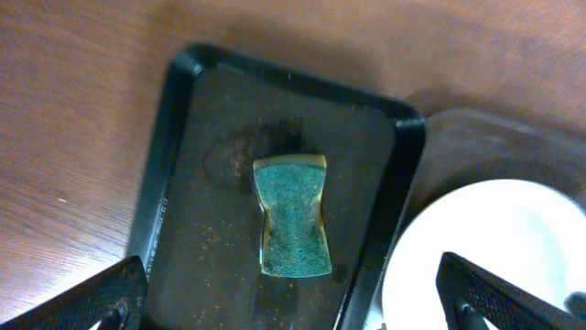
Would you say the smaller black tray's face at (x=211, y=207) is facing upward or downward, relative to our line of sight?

down

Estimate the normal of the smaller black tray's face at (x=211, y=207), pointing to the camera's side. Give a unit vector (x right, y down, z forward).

[0.01, 0.11, -0.99]

